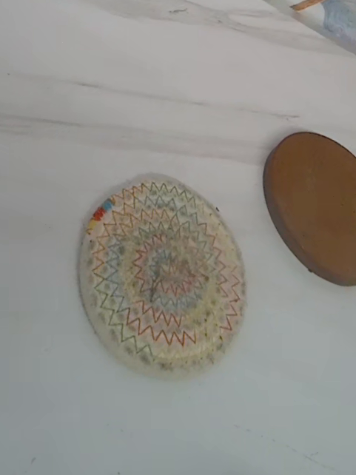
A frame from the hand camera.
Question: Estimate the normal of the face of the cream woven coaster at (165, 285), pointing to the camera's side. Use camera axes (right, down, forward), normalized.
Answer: [0.41, -0.36, -0.84]

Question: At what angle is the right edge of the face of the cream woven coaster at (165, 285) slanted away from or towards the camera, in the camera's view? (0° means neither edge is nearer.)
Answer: 24 deg away from the camera

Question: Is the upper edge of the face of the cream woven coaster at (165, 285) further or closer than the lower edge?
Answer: further

